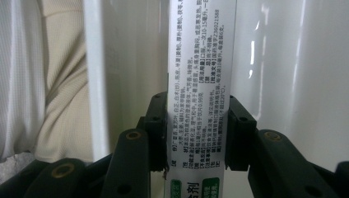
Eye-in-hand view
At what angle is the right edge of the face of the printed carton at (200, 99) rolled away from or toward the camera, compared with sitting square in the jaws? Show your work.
Normal (right, down, forward): [-0.01, 0.16, -0.99]
Line between the fingertips: [1.00, 0.01, 0.01]
Result: 1° toward

